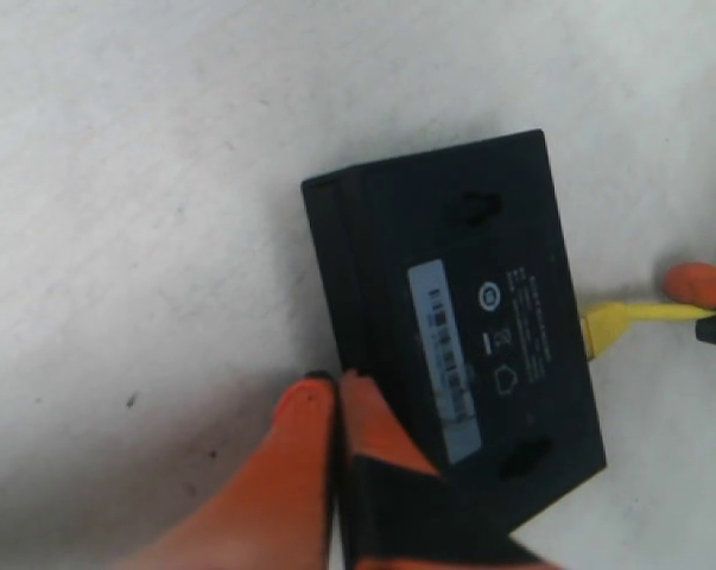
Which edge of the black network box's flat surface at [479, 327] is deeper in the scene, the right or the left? Right
